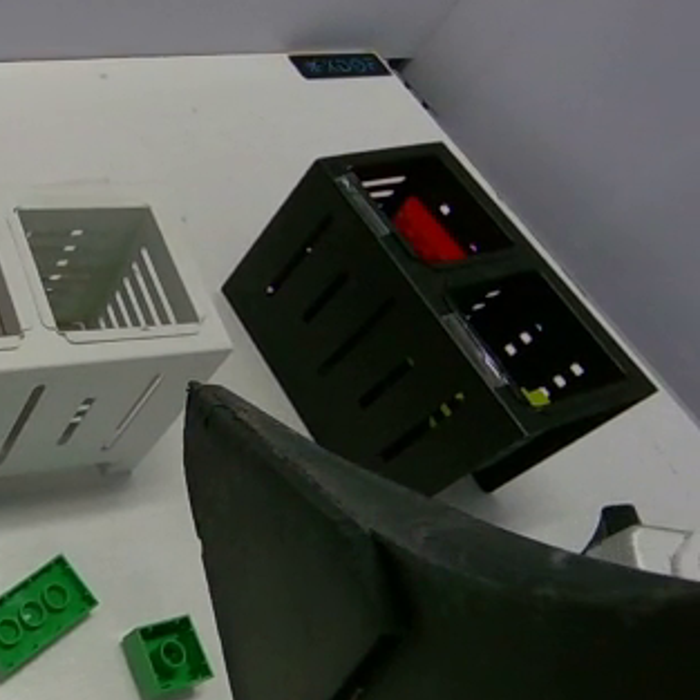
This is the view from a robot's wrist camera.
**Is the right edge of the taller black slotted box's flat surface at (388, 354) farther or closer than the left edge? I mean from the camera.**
closer

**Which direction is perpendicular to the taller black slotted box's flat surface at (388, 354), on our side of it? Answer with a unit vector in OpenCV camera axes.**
x=-0.69, y=0.19, z=-0.70

